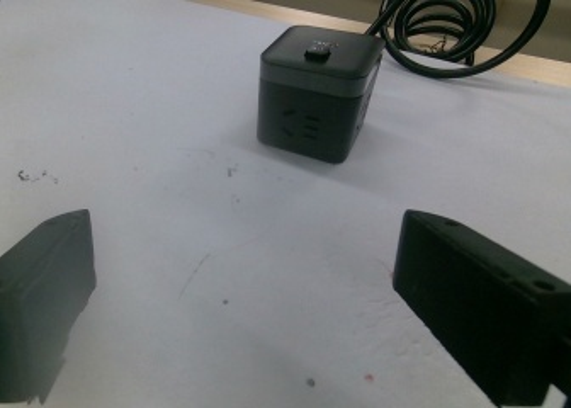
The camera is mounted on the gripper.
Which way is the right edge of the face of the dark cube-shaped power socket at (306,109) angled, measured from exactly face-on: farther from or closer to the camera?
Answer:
Closer to the camera.
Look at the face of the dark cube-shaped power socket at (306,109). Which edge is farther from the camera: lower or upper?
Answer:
The lower edge.
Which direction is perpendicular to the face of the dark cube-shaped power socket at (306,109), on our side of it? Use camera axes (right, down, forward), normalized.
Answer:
(-0.35, 0.63, -0.69)
